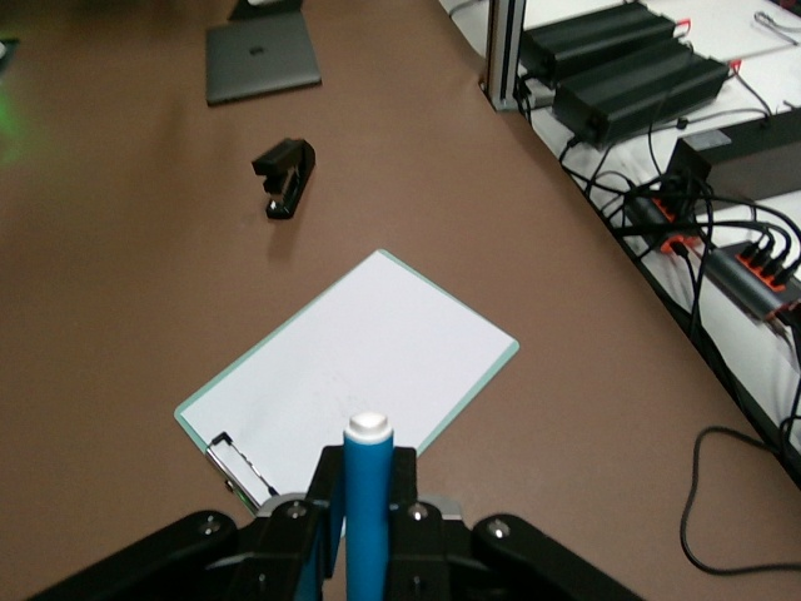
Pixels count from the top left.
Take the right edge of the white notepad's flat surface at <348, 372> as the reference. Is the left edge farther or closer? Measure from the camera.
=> farther
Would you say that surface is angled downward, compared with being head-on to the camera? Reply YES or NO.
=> NO
